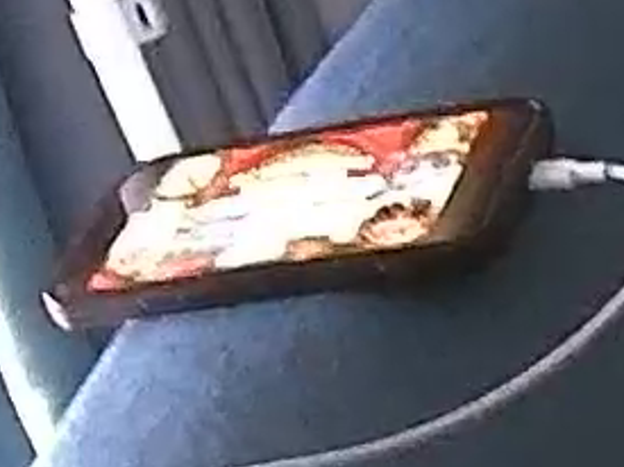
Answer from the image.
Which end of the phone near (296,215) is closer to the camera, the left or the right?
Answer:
right
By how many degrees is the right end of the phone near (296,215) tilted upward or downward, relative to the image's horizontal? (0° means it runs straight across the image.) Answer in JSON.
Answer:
{"direction": "up", "degrees": 12}
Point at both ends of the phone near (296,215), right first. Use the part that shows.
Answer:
(555,165) and (41,275)
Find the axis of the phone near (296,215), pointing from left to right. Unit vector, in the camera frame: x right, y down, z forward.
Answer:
x=0.91, y=-0.15, z=-0.40
